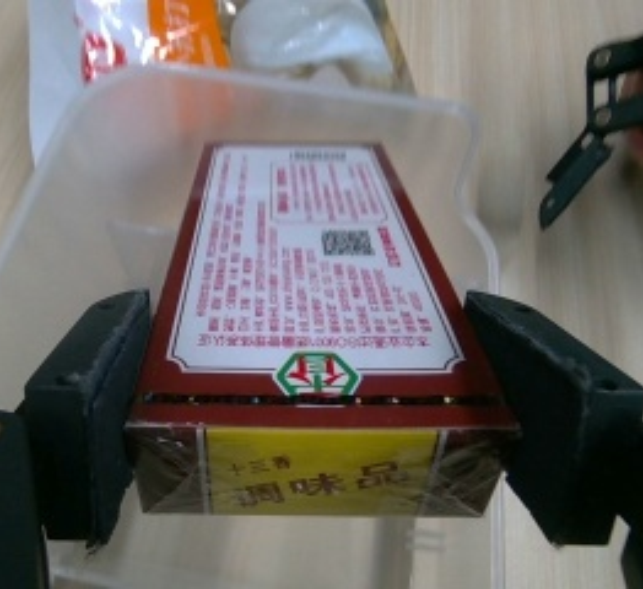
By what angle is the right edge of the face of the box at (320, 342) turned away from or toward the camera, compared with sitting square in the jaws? 1 deg away
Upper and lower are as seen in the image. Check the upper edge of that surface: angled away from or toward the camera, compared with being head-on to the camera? away
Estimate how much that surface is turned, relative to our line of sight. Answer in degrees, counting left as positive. -8
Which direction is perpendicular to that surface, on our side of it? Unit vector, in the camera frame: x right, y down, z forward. x=0.09, y=-0.76, z=-0.64
